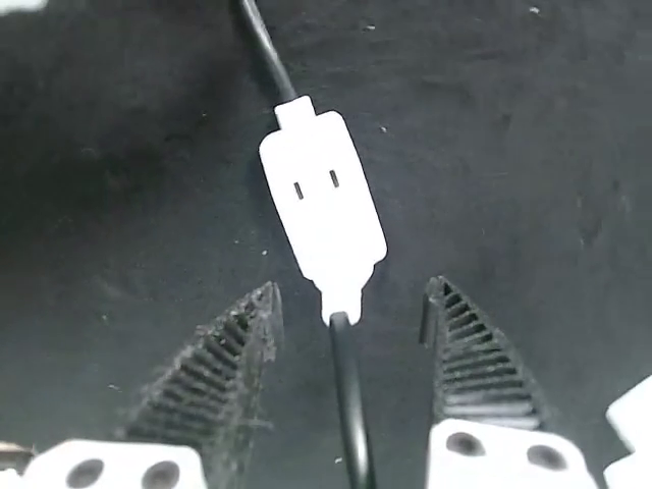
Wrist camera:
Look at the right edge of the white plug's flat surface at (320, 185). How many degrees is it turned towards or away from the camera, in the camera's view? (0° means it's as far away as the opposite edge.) away from the camera by 8 degrees
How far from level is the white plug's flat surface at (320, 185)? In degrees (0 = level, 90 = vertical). 20 degrees
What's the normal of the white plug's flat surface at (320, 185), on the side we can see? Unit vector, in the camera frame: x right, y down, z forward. (0.14, -0.04, -0.99)
